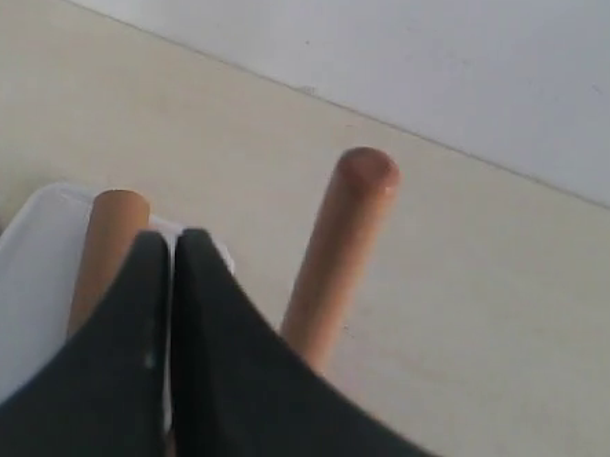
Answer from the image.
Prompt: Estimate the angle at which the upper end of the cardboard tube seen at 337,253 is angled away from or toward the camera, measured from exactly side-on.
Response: 49 deg toward the camera

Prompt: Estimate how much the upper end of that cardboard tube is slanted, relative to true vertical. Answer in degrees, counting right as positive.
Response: 0

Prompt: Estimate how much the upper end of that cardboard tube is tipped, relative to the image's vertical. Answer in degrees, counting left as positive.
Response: -19

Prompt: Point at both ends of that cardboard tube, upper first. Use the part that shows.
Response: 373,149 and 300,362

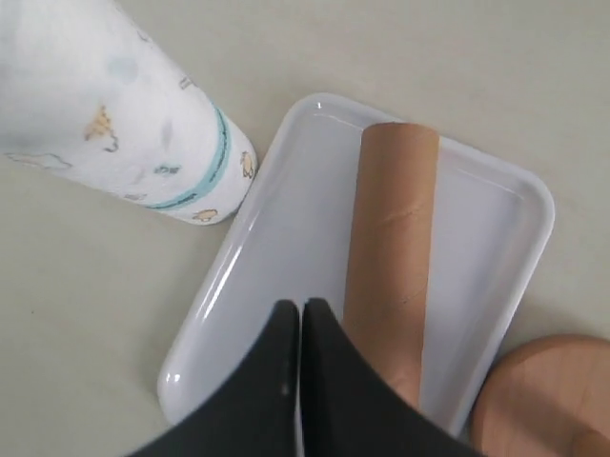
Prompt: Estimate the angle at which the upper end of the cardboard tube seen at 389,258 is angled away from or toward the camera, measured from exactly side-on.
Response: 3 deg away from the camera

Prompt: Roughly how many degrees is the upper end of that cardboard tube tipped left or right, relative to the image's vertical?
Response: 3 deg right

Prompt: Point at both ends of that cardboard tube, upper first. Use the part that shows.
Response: 395,123 and 383,402

